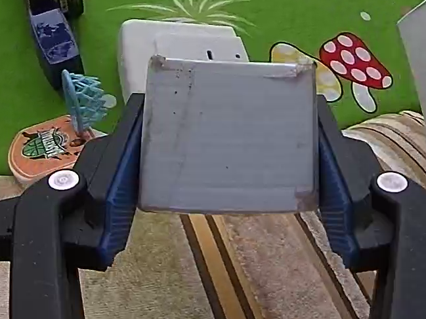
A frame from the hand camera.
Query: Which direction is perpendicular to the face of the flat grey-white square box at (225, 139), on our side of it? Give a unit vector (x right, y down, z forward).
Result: (0.04, -0.05, -1.00)
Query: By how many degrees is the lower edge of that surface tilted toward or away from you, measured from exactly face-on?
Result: toward by 6°
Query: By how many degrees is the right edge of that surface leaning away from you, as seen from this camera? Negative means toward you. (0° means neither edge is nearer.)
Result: 4
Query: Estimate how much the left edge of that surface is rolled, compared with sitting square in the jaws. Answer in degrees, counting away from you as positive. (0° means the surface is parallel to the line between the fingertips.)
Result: -3
